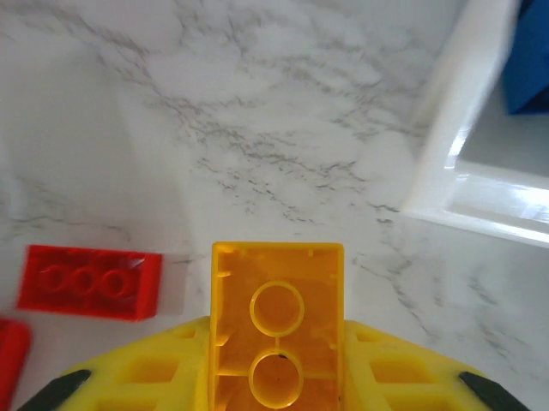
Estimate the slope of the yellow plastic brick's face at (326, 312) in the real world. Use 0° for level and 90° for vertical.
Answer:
1 deg.
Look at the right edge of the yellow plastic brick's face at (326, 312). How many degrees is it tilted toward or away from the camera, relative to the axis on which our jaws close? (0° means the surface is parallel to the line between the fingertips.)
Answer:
Toward the camera by 7 deg.
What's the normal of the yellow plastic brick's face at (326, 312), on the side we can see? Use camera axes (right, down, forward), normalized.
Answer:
x=-0.13, y=-0.17, z=-0.98
